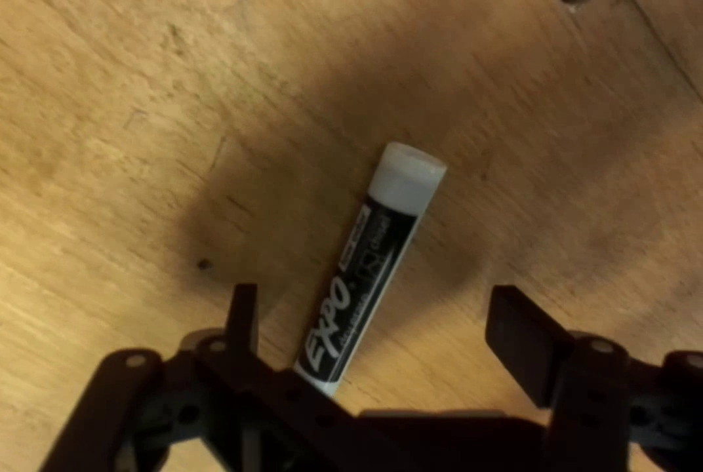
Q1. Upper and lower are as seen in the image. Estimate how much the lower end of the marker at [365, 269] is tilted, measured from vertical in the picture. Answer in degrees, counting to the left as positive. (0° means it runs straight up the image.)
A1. 23

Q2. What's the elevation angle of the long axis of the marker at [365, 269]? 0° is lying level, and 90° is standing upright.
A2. 0 degrees

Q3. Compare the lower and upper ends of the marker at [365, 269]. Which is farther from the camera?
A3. Lower

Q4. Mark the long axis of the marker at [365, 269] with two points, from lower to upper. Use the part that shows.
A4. [314, 388] and [416, 149]

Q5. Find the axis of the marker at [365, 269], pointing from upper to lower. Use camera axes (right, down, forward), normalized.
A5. [-0.35, 0.87, 0.34]

